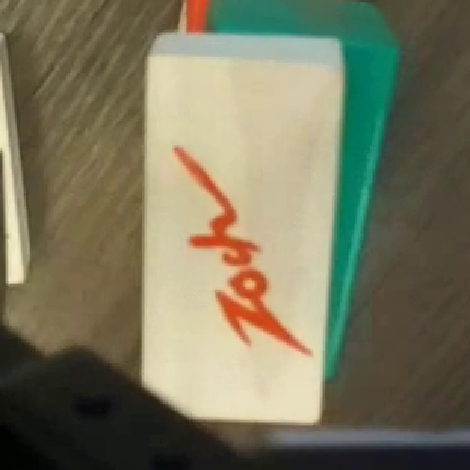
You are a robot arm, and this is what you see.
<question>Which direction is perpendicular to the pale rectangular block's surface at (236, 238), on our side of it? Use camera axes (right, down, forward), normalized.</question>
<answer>[-0.01, 0.43, -0.90]</answer>
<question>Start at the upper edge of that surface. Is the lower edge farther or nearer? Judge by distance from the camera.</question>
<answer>farther</answer>
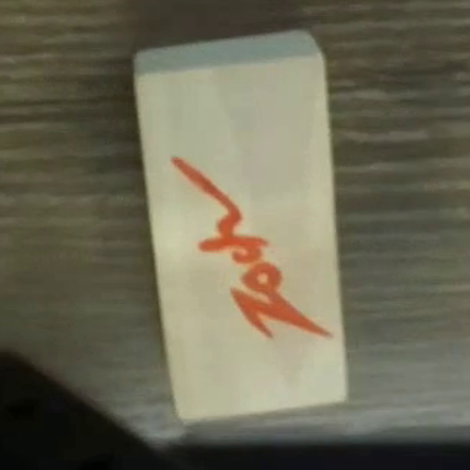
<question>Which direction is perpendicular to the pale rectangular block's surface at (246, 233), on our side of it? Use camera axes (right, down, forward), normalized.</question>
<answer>[0.19, 0.38, -0.90]</answer>
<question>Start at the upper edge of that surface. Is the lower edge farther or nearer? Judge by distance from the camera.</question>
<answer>farther</answer>
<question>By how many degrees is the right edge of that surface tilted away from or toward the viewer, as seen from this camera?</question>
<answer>12° away from the viewer</answer>
